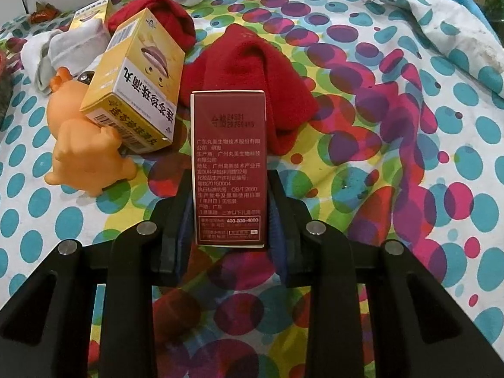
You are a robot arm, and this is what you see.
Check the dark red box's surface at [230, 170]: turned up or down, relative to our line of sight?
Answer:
Down
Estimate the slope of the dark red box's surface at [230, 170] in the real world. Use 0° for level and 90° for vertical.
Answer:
37 degrees
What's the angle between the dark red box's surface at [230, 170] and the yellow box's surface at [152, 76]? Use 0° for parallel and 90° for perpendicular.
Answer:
70 degrees
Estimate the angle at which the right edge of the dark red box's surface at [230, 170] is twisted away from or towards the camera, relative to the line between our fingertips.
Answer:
2 degrees towards
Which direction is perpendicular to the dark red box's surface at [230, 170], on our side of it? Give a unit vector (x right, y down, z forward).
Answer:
x=0.06, y=0.22, z=-0.97
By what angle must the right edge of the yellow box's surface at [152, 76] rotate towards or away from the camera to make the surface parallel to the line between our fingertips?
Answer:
Turn it 62 degrees towards the camera
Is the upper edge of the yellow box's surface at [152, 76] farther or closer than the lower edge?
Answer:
Farther
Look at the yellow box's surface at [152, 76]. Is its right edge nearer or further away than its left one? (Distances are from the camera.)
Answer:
Further away
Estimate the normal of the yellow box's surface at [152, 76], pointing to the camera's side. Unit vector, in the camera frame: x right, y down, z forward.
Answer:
x=0.91, y=-0.22, z=-0.35
